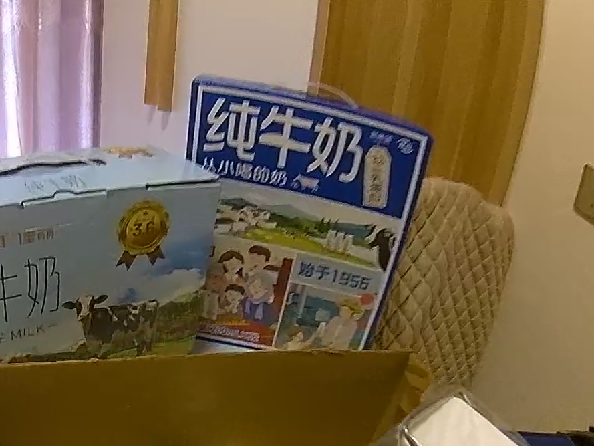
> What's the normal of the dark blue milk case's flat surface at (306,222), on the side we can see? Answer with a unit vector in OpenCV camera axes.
[0.07, 0.33, -0.94]
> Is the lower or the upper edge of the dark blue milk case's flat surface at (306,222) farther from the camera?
Lower
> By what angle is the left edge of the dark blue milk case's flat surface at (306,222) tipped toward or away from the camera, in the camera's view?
5 degrees toward
